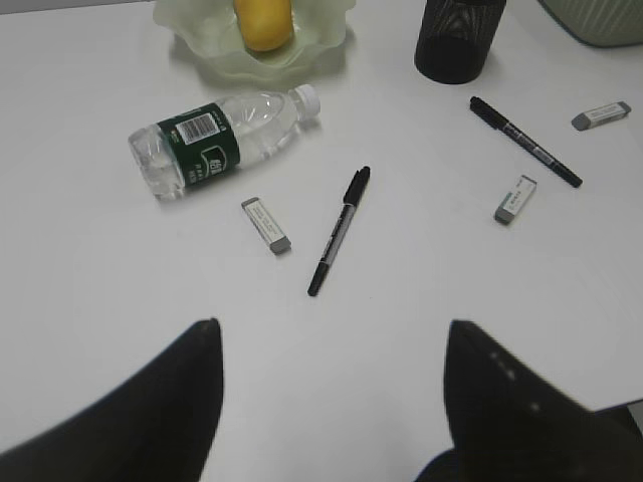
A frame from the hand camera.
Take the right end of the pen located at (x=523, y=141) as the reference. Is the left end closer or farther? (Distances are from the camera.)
farther

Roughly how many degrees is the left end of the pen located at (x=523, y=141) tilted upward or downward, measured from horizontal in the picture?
38° upward

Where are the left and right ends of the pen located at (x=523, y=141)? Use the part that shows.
(x=470, y=99) and (x=580, y=184)

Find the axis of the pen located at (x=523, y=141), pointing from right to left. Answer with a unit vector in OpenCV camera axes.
[-0.60, -0.69, 0.41]

